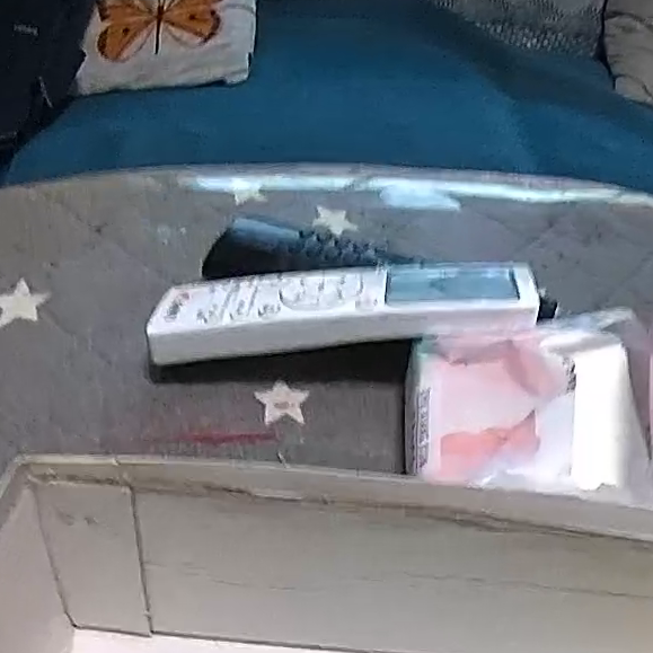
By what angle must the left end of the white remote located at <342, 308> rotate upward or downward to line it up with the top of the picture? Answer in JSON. {"turn": "up", "degrees": 6}
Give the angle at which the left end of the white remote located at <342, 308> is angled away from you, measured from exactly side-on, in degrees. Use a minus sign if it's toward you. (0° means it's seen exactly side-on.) 3
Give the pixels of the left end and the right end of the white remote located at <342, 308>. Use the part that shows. <147, 335> and <541, 295>
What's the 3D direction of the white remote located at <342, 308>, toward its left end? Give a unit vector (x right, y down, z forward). [-1.00, 0.06, 0.06]
